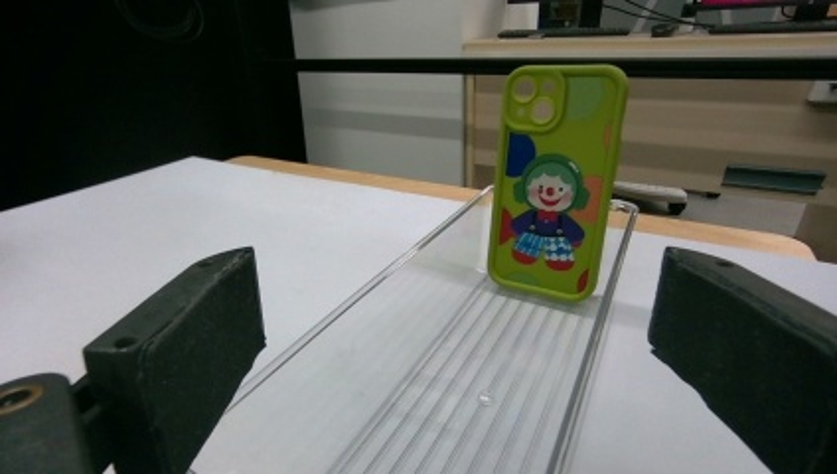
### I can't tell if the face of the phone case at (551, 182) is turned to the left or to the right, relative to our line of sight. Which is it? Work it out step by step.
Normal (right, down, forward): [-0.49, 0.23, -0.84]
Result: to the left

